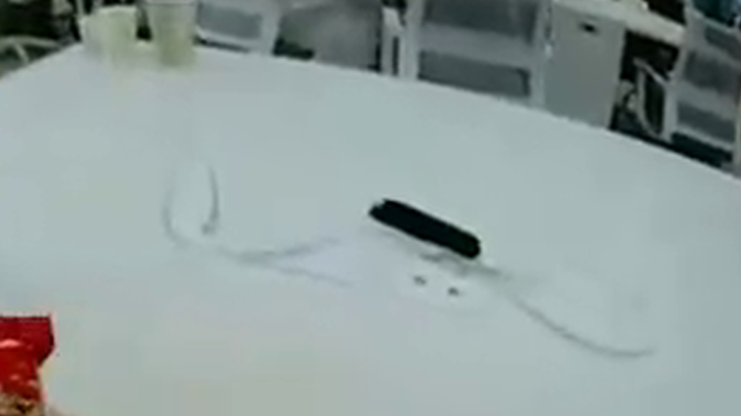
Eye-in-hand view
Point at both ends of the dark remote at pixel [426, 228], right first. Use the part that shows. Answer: [480, 252] and [372, 204]
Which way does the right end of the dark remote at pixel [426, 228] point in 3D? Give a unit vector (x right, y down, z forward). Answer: (0.88, 0.35, -0.32)
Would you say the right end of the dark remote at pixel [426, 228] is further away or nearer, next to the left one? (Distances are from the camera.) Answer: nearer
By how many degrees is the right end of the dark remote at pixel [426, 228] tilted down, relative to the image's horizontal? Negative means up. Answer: 24
